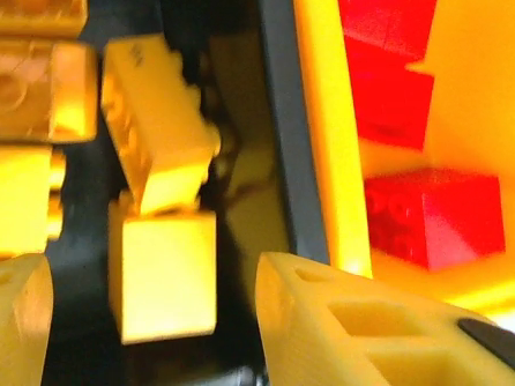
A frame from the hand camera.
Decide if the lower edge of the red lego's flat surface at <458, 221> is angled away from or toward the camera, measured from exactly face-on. Away
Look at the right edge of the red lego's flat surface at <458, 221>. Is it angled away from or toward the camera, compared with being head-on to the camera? Away
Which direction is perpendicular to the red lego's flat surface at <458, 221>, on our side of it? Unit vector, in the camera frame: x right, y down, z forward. [0.45, 0.16, -0.88]
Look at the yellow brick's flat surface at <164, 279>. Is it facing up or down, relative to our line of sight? Down
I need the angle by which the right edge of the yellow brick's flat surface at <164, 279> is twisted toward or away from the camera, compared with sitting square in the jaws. 13 deg away
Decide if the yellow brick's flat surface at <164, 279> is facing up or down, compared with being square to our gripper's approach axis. Up
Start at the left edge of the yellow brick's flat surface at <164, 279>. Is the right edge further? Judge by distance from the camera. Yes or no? Yes
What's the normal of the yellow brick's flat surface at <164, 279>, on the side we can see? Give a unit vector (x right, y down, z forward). [0.43, 0.18, -0.89]
